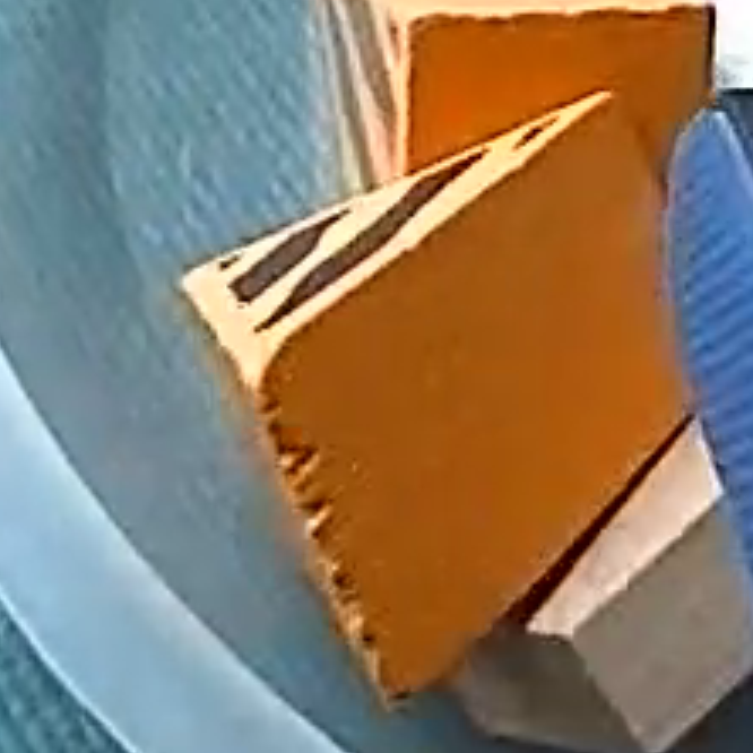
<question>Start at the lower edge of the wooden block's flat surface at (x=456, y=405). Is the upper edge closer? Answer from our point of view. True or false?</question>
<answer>False.</answer>
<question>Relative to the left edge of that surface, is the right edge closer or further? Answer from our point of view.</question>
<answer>Further.</answer>
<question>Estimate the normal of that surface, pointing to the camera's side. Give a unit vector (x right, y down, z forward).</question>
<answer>[0.51, -0.13, -0.85]</answer>
